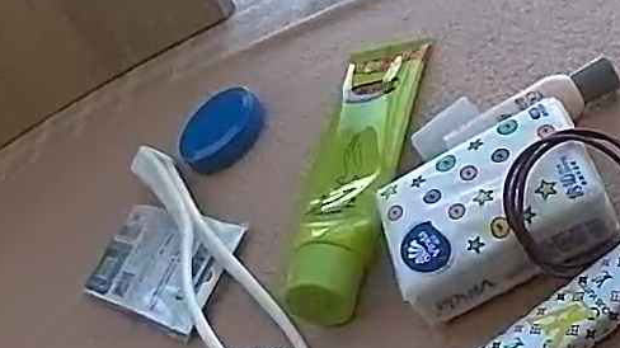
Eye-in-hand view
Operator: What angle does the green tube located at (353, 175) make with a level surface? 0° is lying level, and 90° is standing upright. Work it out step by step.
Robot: Ends: upper (401, 30); lower (311, 323)
Axis, lower to upper (right, down, forward): [0.25, -0.69, 0.68]
Up: [-0.54, -0.60, -0.59]
Result: 7 degrees
